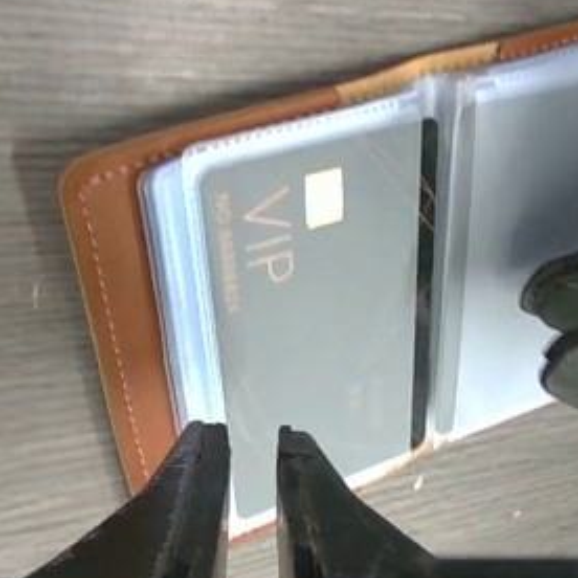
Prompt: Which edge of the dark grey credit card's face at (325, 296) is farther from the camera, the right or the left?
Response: Right

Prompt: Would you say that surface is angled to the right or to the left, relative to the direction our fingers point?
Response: Right

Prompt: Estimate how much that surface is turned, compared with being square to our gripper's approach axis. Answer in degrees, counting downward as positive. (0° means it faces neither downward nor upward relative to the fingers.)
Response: -23

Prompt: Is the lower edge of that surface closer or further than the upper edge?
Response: Further

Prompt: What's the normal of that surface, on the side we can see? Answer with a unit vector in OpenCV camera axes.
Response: x=0.49, y=0.36, z=-0.80

